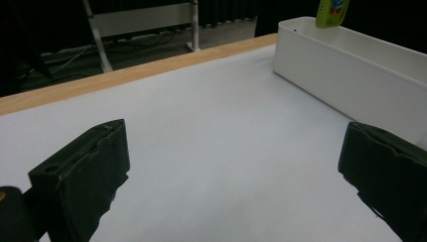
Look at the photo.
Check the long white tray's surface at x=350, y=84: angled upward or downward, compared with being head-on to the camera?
downward

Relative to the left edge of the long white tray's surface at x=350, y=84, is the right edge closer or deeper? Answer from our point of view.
closer

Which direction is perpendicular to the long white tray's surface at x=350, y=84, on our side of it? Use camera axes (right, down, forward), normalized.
(-0.83, 0.39, -0.39)

